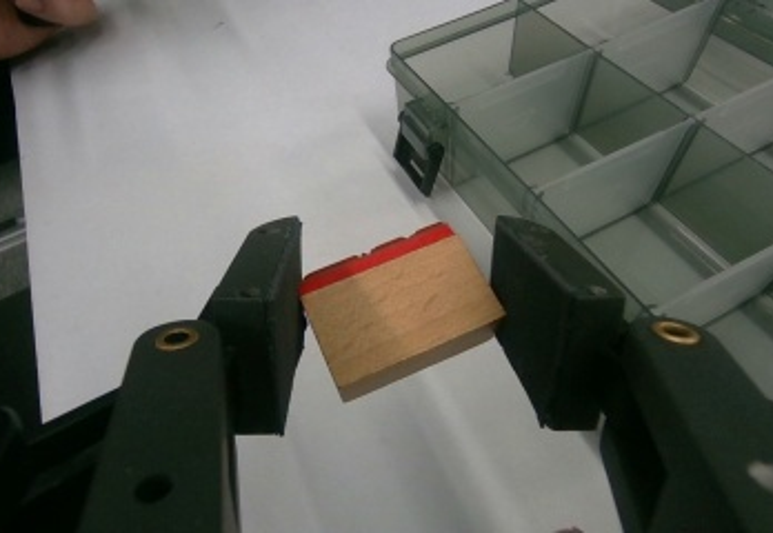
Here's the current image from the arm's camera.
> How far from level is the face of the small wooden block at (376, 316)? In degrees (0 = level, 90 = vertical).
16 degrees
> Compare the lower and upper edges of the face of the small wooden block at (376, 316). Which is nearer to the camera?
the lower edge
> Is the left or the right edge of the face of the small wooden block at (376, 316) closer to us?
the right edge
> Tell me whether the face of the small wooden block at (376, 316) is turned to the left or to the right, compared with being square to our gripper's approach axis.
to the left
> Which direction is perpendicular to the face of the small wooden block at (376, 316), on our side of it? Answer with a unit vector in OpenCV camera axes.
(-0.25, -0.34, -0.91)
